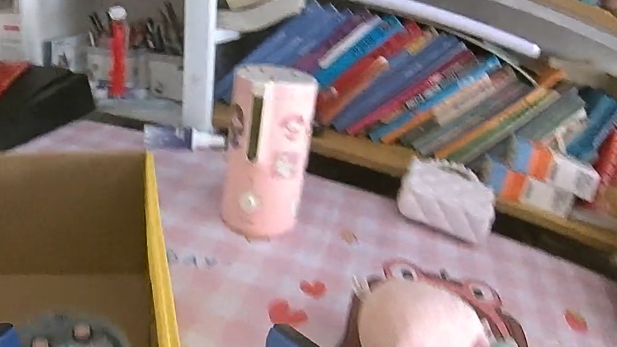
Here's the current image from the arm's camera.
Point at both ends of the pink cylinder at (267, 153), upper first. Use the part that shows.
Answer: (281, 67) and (251, 239)
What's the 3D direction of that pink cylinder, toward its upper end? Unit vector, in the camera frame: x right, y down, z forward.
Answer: (0.21, -0.90, -0.38)
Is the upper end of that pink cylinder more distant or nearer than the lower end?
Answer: nearer
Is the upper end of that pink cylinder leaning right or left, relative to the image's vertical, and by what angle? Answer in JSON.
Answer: {"direction": "right", "degrees": 10}
